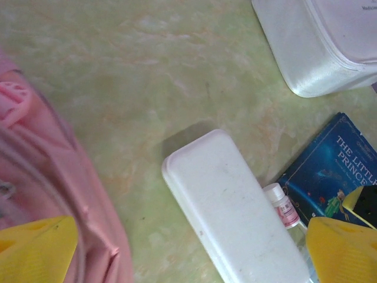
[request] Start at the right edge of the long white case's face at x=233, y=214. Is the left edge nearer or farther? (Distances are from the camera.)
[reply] nearer
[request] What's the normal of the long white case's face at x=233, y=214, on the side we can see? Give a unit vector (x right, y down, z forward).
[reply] (0.33, -0.26, -0.91)
